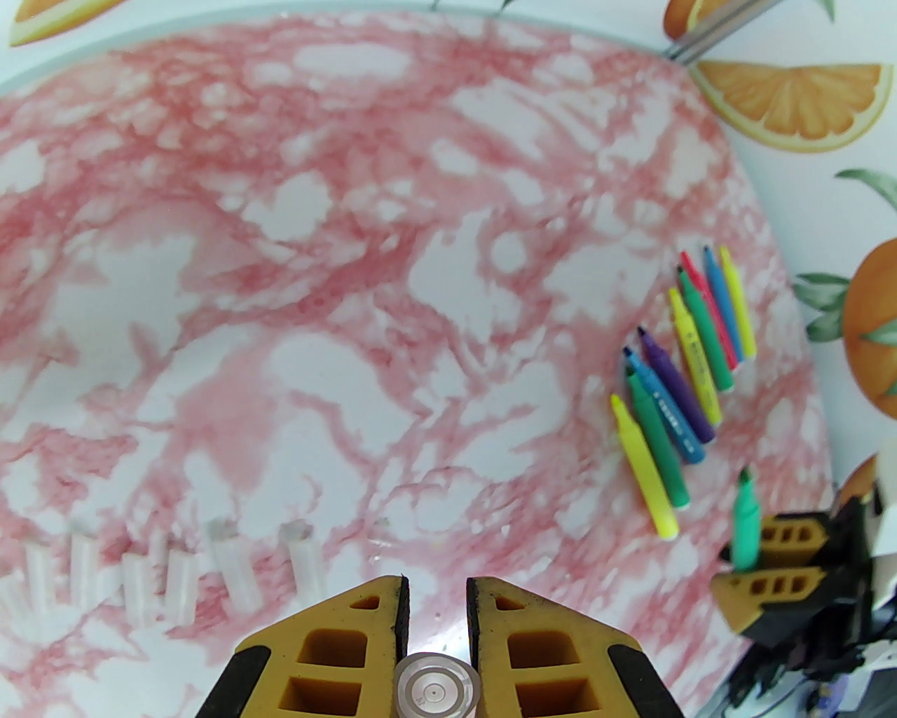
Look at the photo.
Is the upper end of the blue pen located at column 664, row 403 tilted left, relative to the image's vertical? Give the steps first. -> Ends: upper column 626, row 346; lower column 699, row 462
Result: yes
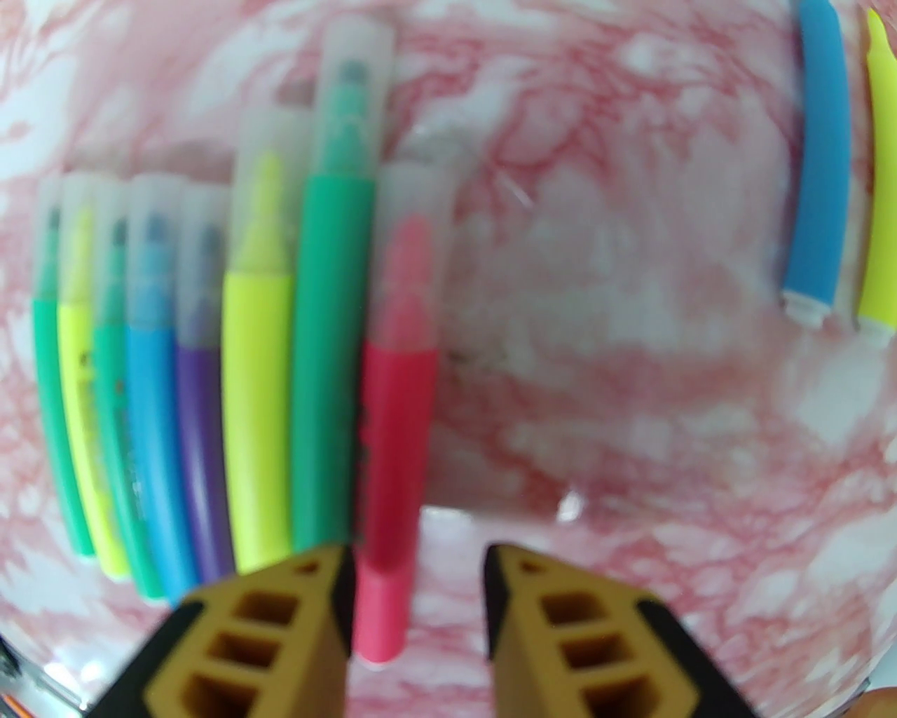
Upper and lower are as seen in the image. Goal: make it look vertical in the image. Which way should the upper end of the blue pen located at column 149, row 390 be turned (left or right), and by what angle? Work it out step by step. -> Ends: upper column 158, row 173; lower column 183, row 602
Result: turn it 3° right
